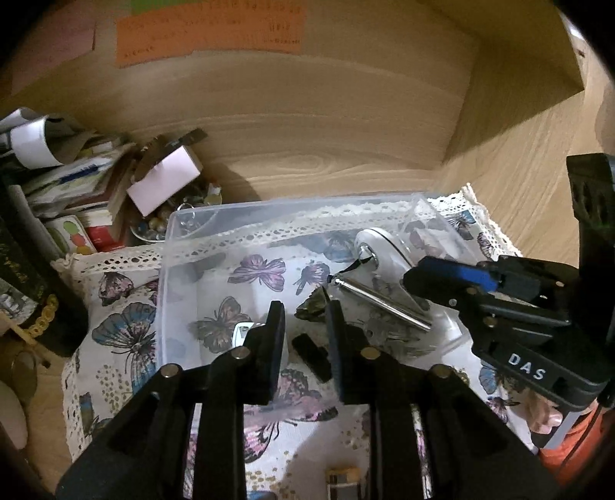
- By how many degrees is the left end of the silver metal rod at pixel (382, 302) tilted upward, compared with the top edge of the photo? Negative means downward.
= 28
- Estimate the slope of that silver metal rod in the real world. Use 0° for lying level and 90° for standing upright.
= 1°
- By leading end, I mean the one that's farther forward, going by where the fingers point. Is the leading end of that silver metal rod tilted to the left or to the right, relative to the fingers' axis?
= left
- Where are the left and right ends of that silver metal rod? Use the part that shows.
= (333, 276) and (431, 328)
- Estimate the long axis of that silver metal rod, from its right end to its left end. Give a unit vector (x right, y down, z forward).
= x=-0.84, y=-0.45, z=0.31
